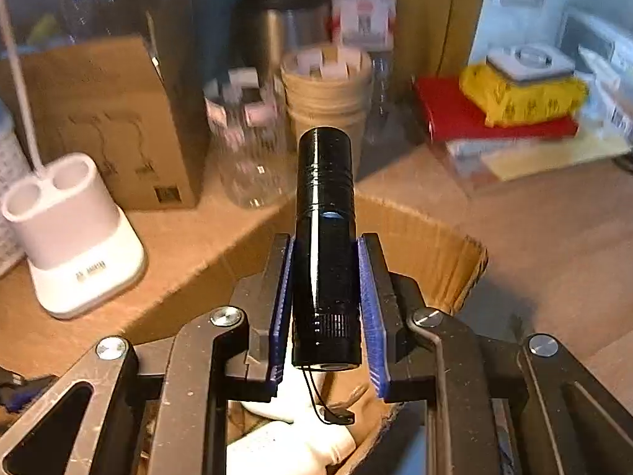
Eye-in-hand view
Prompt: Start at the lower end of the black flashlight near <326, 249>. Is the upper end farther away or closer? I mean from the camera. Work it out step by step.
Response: Ends: upper <327, 126>; lower <325, 370>
Axis, lower to upper (right, down, forward): [0.02, -0.92, 0.39]
Result: farther away

